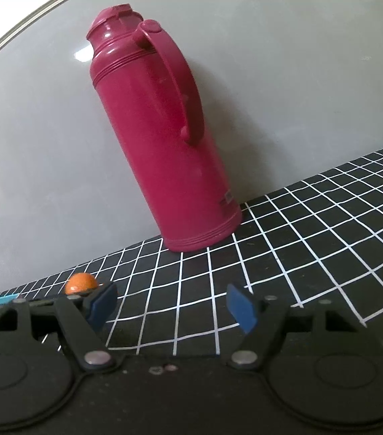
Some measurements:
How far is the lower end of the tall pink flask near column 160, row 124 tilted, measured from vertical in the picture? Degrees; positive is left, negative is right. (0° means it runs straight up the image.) -23
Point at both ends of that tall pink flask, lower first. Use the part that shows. column 208, row 246 and column 107, row 8
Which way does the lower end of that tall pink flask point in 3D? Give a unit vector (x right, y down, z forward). (0.34, 0.86, 0.37)
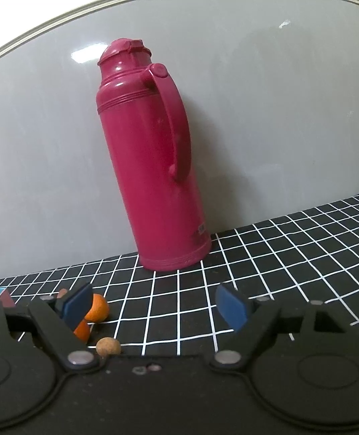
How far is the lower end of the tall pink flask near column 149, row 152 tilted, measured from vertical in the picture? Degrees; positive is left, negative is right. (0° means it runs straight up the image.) -14
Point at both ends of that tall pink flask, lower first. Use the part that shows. column 176, row 269 and column 121, row 38
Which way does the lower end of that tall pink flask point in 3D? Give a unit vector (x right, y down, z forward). (0.20, 0.93, 0.31)
